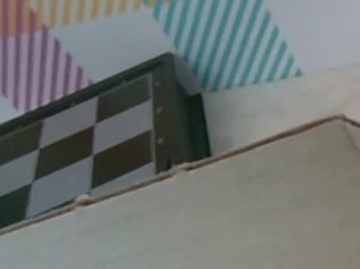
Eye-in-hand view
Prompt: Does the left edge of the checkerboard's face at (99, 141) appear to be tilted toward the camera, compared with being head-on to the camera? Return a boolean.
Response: false

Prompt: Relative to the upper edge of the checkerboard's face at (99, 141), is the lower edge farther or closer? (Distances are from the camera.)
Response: closer

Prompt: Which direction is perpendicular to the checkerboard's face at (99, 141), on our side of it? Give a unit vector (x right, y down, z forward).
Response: (-0.50, -0.73, -0.45)

